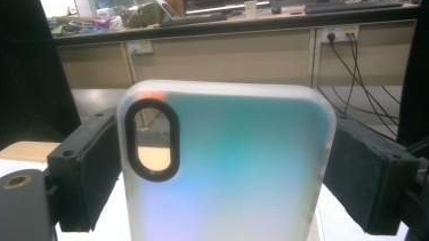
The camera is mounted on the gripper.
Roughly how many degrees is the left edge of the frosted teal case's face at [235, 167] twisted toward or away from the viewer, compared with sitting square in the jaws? Away from the viewer by 3 degrees.
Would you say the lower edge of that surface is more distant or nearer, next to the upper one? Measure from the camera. More distant.
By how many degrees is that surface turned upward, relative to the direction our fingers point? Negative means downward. -2
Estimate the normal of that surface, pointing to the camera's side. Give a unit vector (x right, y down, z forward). [0.02, 0.40, -0.92]
